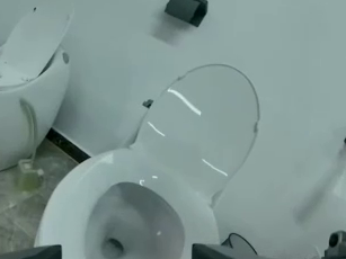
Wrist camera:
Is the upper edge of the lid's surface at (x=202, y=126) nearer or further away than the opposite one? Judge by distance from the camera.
further away
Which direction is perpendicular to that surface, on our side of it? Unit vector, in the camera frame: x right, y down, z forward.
[0.00, -0.16, -0.99]
